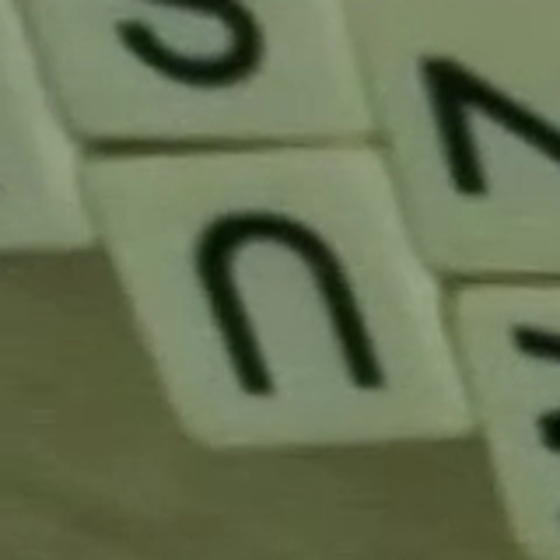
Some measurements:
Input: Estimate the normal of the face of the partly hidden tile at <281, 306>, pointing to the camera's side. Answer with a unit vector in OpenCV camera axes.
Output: x=-0.57, y=0.29, z=-0.77
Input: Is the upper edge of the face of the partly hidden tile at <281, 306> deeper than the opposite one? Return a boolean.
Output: False
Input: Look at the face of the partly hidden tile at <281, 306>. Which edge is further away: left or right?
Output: The left edge
